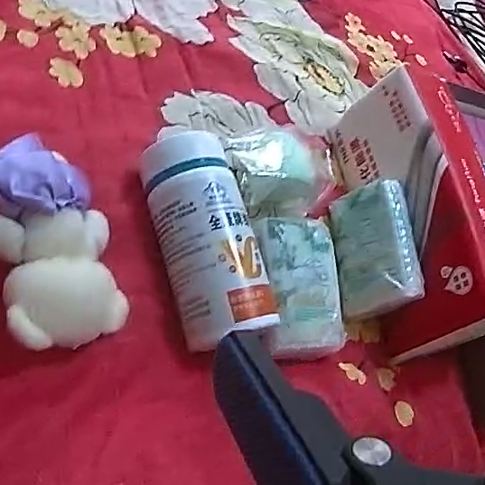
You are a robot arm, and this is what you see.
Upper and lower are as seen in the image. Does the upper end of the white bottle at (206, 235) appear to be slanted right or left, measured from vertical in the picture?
left
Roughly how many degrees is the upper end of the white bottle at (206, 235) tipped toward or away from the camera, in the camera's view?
away by 16°
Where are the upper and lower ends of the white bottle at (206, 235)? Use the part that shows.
(170, 129) and (237, 342)
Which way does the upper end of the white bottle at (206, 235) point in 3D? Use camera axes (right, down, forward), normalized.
x=-0.31, y=-0.92, z=0.24
